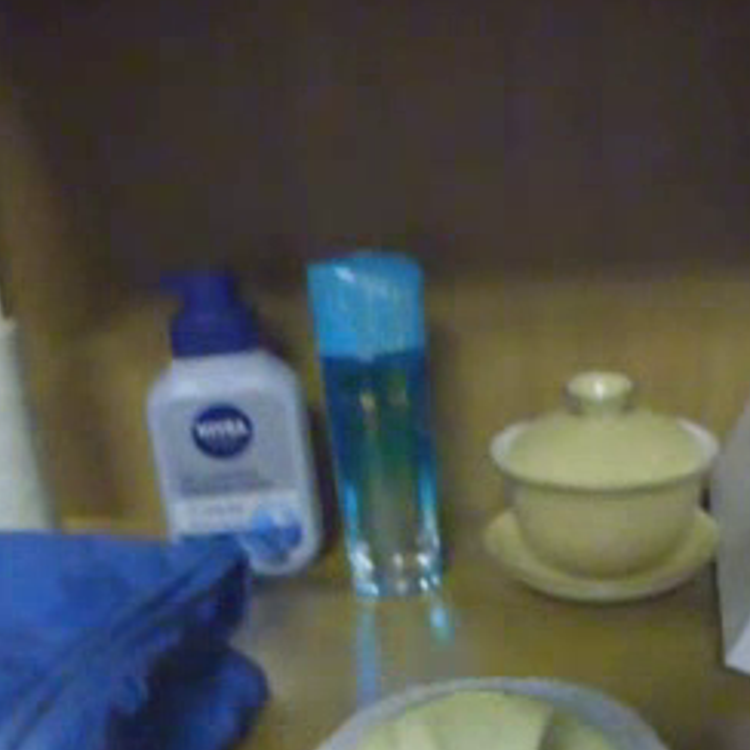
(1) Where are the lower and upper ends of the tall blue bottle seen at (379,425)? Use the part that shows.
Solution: (399,598) and (362,252)
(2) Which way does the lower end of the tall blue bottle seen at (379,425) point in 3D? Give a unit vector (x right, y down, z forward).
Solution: (0.09, 0.95, 0.31)
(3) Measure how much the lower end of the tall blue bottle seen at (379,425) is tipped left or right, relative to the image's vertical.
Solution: 6 degrees right
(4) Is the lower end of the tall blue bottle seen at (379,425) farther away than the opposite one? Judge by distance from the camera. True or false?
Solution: true
